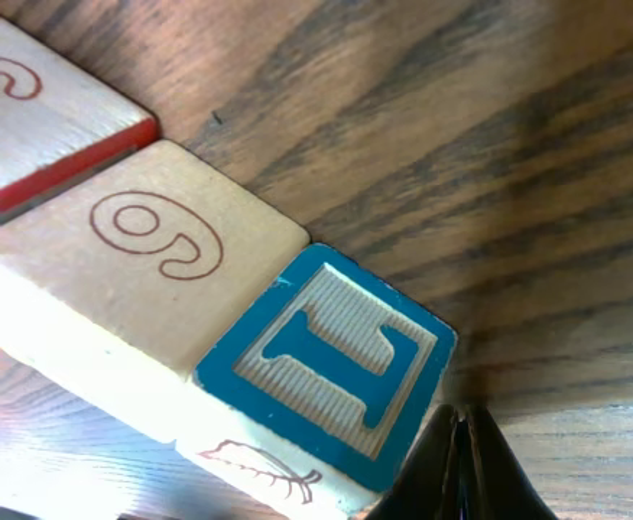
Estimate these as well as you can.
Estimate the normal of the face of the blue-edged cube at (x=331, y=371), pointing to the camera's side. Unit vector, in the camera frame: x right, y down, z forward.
[0.26, -0.57, -0.78]
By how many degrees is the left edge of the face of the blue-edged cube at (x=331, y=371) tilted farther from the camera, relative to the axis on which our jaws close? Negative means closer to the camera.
-29
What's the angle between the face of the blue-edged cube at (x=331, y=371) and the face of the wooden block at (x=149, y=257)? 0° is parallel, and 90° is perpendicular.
0°
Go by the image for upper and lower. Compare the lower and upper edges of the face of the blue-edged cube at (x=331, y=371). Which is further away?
The upper edge
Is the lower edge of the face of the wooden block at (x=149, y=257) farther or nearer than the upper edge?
Nearer
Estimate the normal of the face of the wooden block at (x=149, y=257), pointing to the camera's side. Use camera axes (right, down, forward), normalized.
[0.27, -0.57, -0.78]
